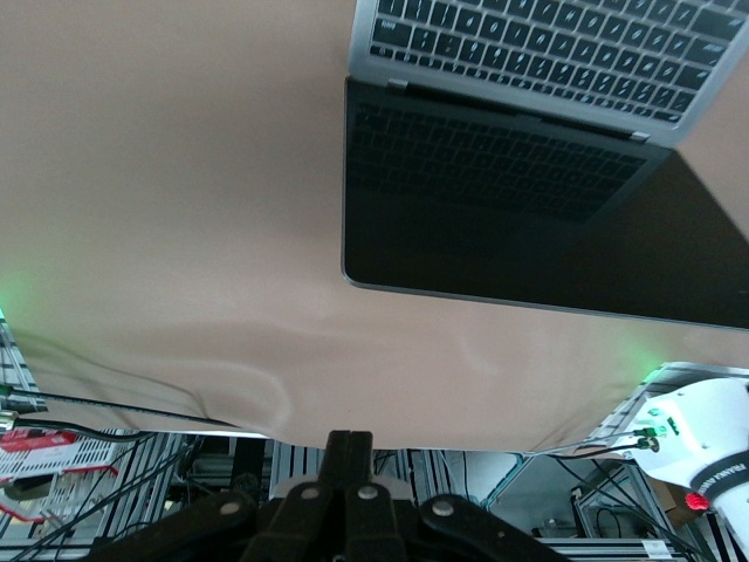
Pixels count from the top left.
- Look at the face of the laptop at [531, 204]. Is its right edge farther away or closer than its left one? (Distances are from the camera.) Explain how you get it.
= Normal (right, down, forward): [0.22, -0.65, -0.73]
Result: farther away
